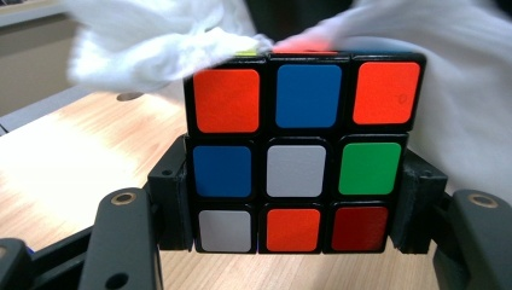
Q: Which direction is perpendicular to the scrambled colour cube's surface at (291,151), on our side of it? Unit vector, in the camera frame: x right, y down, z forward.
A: x=0.00, y=0.30, z=-0.95
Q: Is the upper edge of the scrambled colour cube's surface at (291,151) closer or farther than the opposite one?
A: closer
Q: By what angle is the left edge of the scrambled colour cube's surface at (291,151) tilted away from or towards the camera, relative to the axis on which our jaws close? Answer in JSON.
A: {"direction": "none", "degrees": 0}
